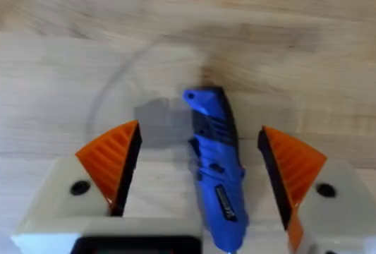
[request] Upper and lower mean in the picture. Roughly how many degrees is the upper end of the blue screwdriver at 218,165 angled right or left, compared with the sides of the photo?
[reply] Left by 8°
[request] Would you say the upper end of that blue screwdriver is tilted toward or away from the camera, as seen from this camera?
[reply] Toward the camera
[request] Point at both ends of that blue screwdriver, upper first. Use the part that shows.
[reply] 207,86 and 231,253
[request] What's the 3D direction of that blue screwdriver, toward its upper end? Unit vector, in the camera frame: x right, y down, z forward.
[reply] x=-0.16, y=-0.97, z=-0.17
